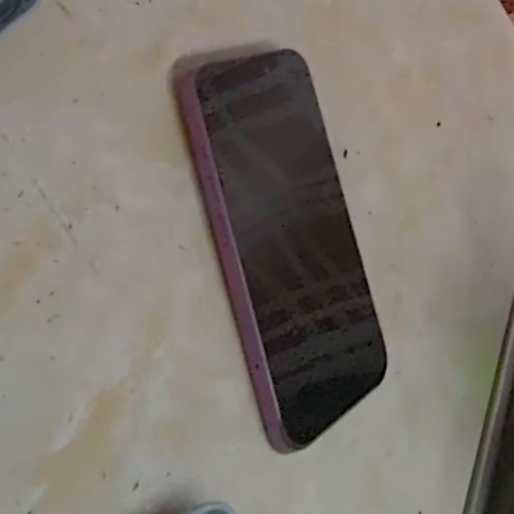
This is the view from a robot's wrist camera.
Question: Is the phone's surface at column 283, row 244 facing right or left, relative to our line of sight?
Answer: right

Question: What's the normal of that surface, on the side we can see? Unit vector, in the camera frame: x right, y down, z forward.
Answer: x=0.71, y=-0.21, z=-0.68

